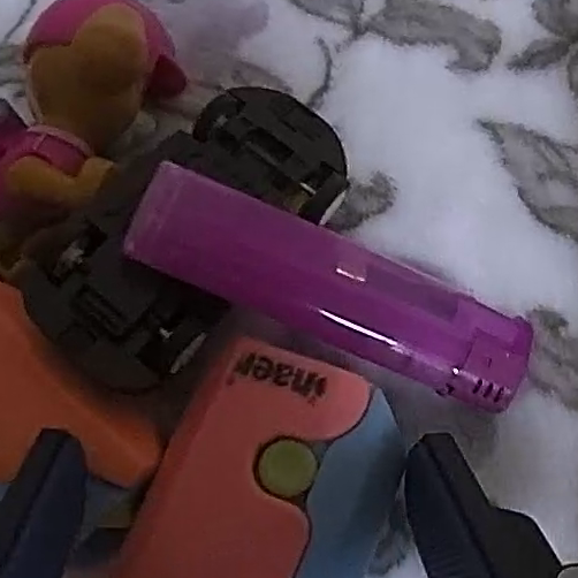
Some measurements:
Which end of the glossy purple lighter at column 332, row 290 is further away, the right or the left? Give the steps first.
Ends: right column 524, row 377; left column 139, row 202
Axis, left to right (right, down, forward): x=0.91, y=0.41, z=0.11
Result: the right end
